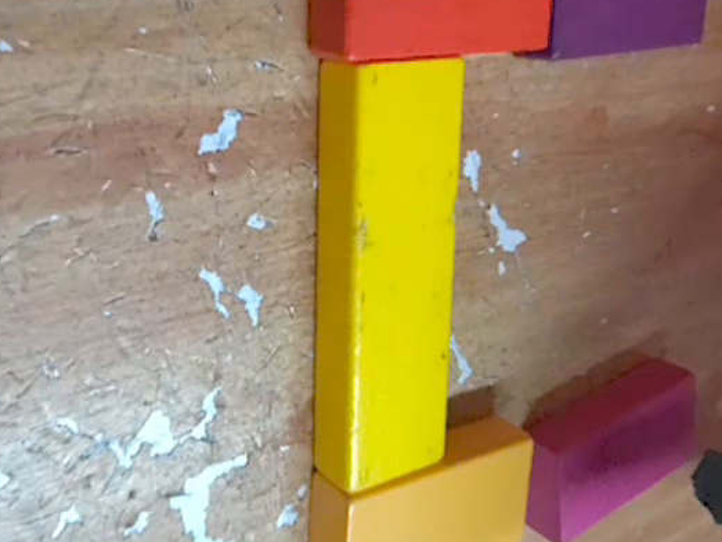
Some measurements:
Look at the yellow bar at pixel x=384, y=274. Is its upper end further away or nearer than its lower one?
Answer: Nearer
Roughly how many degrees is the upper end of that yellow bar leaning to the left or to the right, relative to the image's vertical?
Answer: To the right by 2°
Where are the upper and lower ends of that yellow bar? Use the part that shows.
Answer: x=393, y=57 and x=376, y=495
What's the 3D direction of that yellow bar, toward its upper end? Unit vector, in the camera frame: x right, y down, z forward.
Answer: x=0.04, y=-0.96, z=-0.27
